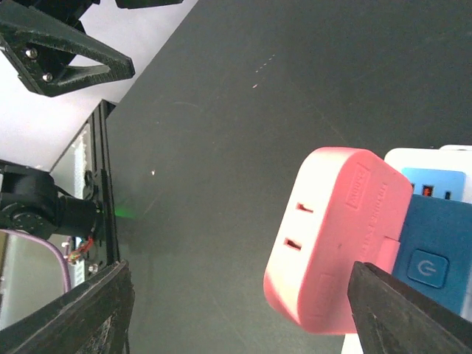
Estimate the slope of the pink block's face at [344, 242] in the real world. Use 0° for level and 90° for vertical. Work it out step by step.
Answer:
Normal (right, down, forward): [0.47, 0.09, -0.88]
Up: [-0.64, -0.28, -0.72]
Result: 72 degrees
